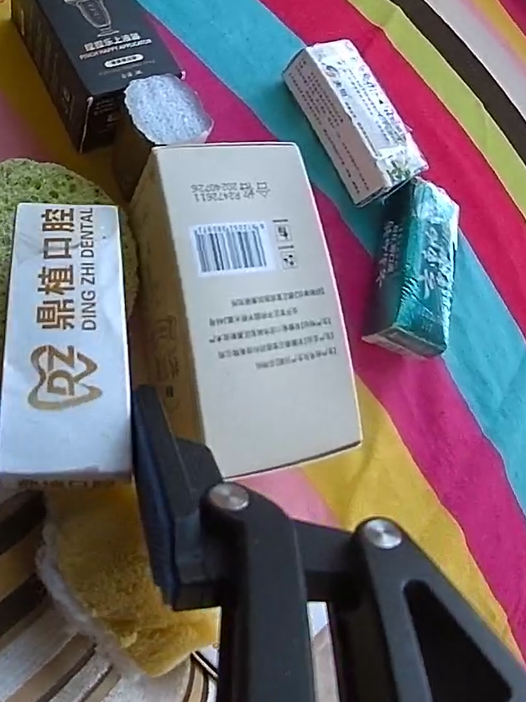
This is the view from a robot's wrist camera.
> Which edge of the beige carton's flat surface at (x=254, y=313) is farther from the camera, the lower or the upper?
the upper edge
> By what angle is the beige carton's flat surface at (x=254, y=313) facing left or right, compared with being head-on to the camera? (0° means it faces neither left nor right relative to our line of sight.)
right by 25 degrees
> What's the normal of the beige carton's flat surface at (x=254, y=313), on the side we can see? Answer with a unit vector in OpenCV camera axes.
[0.43, -0.14, -0.89]
